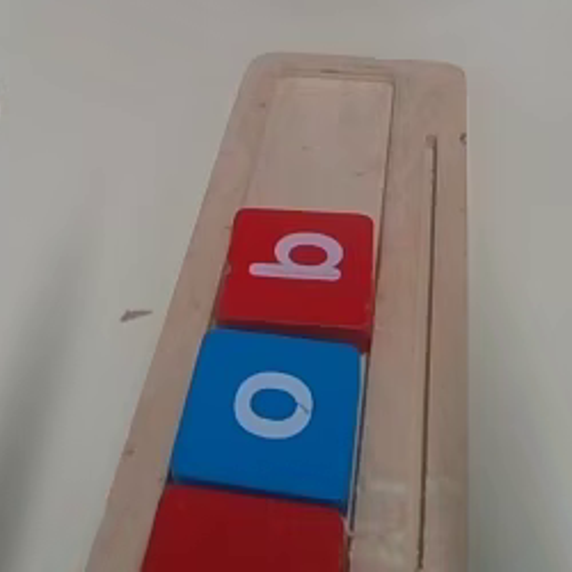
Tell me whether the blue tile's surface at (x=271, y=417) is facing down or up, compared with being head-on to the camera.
up
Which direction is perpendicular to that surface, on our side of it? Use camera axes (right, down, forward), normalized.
x=-0.02, y=-0.67, z=-0.74
